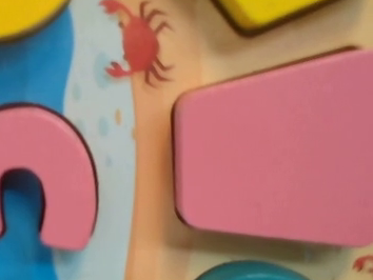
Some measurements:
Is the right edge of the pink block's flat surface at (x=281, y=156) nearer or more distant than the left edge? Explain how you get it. Normal (right, down, forward): (0.11, 0.10, -0.99)
Result: more distant
